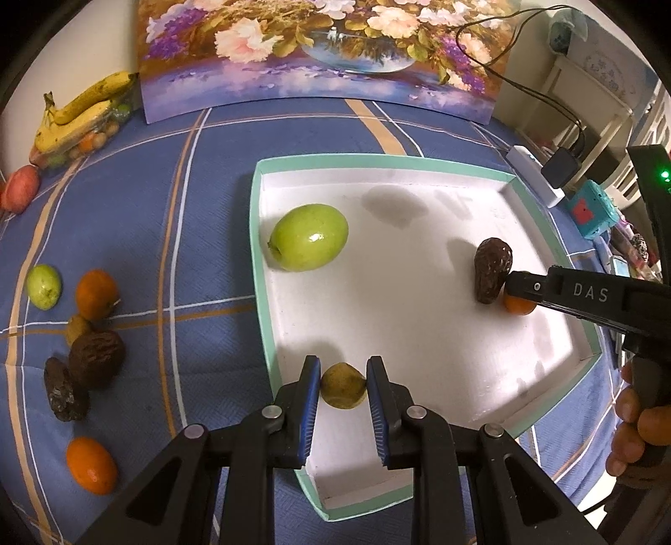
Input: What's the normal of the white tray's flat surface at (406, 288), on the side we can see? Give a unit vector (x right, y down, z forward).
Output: [0.15, -0.48, -0.87]
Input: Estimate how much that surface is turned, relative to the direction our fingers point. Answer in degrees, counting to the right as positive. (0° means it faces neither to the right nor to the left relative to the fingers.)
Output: 11
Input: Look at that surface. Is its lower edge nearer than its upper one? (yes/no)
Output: yes
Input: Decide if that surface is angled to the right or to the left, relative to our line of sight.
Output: to the right
